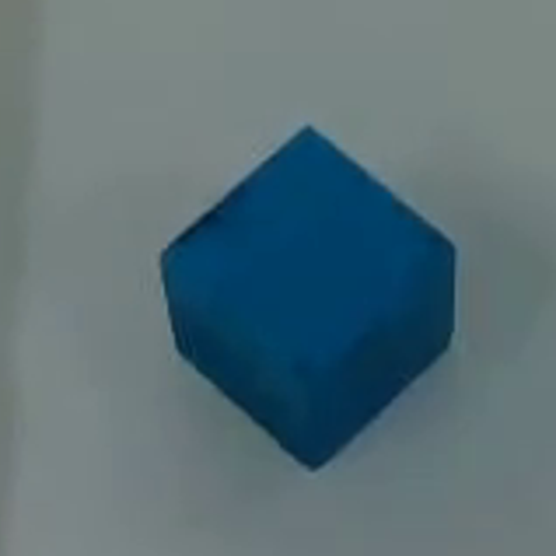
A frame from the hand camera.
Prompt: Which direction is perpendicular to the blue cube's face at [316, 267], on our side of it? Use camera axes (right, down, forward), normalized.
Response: [-0.05, -0.48, -0.88]

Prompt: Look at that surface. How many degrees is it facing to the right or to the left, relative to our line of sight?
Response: 2° to the left

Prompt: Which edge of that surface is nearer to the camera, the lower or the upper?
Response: the lower edge

